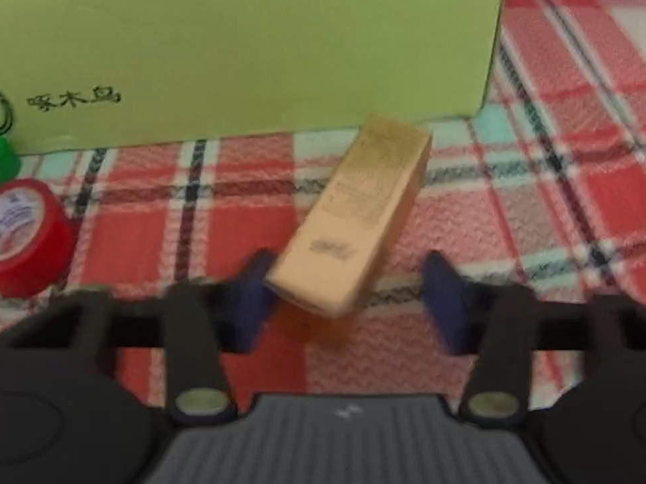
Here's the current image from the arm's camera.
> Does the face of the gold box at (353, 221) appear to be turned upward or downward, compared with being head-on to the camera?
Upward
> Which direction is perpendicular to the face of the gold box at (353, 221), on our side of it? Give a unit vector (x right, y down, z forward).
[0.04, -0.52, -0.85]
